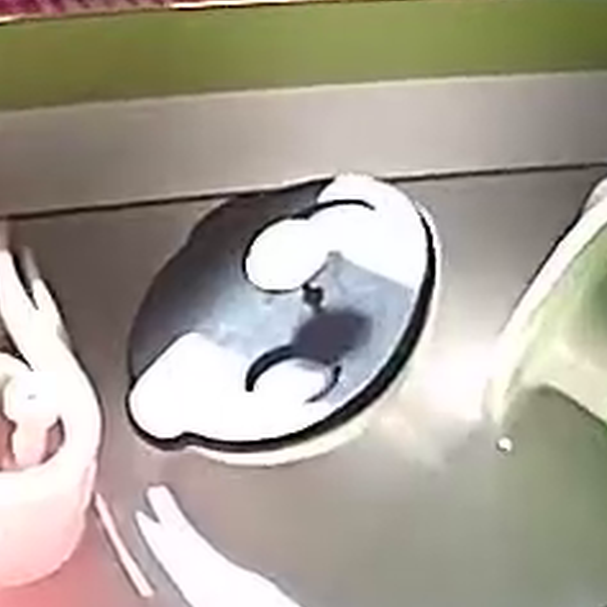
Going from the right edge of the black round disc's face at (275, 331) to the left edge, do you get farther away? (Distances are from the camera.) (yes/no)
Yes.

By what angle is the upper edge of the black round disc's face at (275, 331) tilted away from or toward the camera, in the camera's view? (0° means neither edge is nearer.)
44 degrees away from the camera.

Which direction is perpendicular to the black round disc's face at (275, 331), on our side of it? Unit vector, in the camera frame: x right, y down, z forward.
x=-0.31, y=-0.67, z=-0.67

